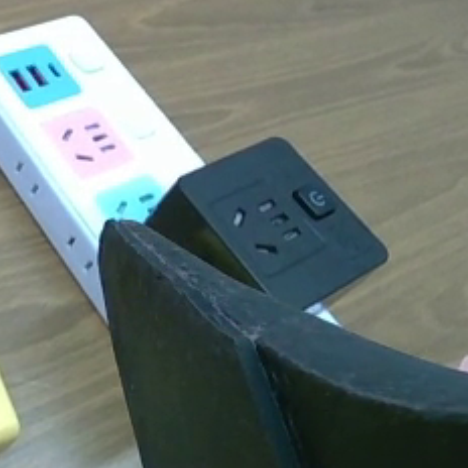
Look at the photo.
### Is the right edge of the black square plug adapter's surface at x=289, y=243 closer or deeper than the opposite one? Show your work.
Normal (right, down, forward): [0.48, -0.52, -0.70]
Result: Deeper.

